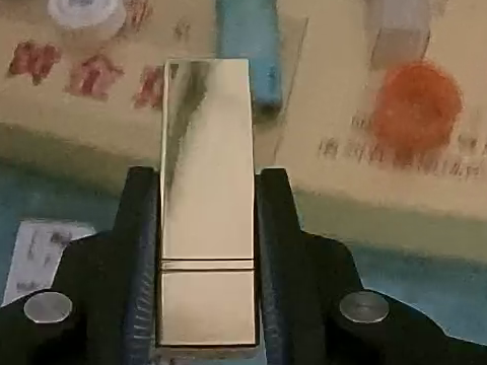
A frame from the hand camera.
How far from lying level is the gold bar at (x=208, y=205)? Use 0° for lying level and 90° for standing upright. 13°
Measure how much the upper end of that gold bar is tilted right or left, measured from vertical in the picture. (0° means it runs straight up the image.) Right by 2°
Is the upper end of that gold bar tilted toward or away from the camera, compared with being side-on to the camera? Away
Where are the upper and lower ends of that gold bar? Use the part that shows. (x=214, y=58) and (x=201, y=351)
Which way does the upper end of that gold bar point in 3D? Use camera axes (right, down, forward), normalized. (0.02, -0.96, 0.27)
